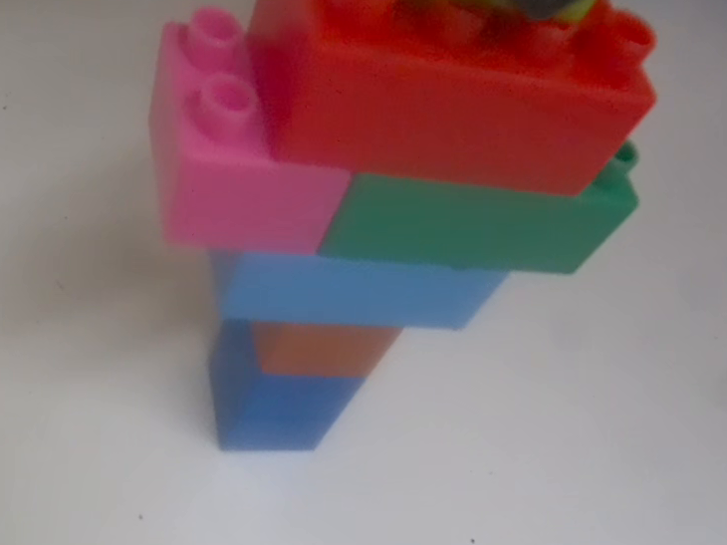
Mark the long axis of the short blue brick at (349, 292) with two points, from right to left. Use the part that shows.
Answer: (501, 302) and (209, 283)
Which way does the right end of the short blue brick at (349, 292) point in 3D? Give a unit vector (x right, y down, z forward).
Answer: (0.86, 0.09, 0.49)
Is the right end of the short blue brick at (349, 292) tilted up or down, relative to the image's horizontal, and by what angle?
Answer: down by 4 degrees
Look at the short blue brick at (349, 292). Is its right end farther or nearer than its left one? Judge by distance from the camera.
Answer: farther
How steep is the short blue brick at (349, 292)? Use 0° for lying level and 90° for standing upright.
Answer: 2 degrees
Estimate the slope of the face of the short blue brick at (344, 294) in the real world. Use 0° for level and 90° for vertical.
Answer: 90 degrees
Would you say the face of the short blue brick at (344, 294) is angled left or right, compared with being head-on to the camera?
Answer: right
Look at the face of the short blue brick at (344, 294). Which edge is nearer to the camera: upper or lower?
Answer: upper
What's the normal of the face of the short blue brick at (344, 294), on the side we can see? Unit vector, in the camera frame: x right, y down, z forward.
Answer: (0.26, 0.76, -0.60)
